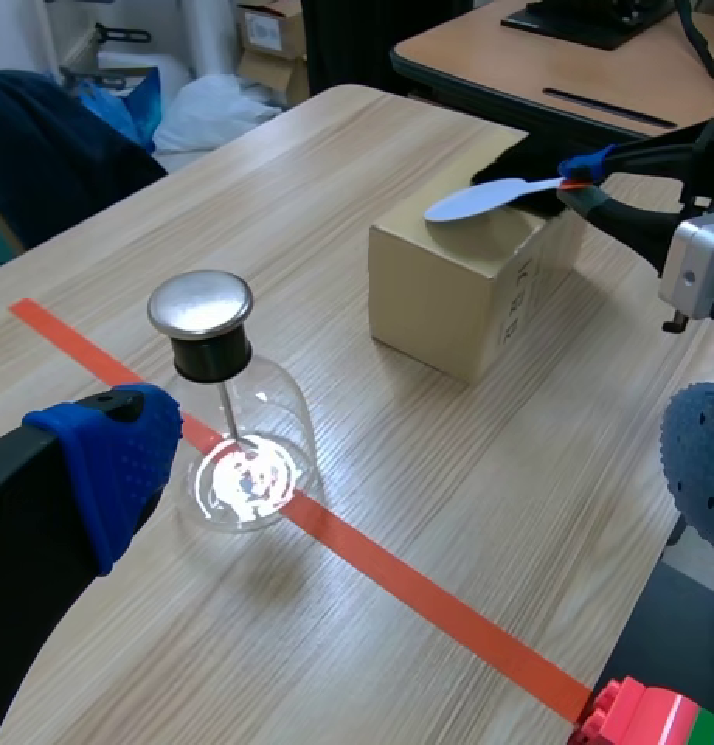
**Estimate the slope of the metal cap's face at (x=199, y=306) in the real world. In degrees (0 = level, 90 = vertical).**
1°

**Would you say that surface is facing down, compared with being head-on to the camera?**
no

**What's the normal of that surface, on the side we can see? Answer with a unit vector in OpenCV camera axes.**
[-0.02, -0.67, -0.74]

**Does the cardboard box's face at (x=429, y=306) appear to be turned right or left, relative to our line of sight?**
left

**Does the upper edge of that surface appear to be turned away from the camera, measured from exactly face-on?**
no

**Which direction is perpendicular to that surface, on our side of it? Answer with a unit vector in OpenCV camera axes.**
[-0.60, 0.59, -0.54]

